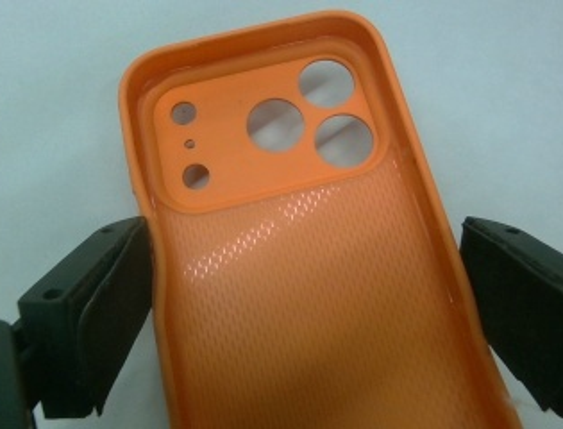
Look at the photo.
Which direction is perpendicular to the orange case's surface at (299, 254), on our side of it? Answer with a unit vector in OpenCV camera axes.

x=-0.02, y=-0.24, z=-0.97

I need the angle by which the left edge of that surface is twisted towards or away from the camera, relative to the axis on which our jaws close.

3° away from the camera

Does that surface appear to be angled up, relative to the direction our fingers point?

yes

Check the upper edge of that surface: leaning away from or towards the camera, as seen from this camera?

away from the camera

